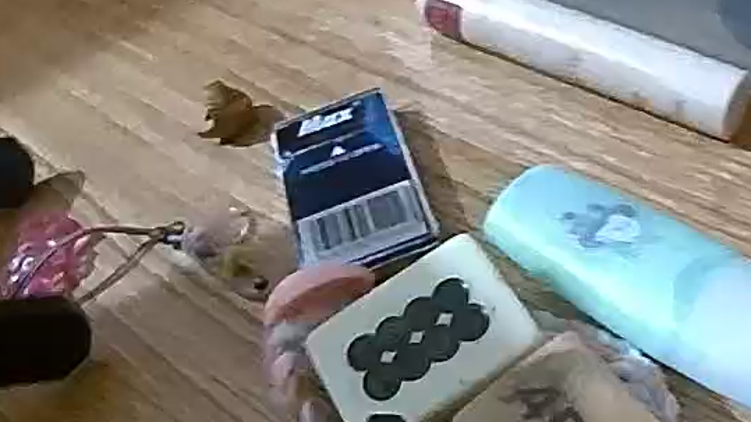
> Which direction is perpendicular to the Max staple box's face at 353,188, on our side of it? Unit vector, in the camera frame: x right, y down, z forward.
(-0.26, -0.64, -0.72)
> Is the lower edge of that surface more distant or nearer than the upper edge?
nearer
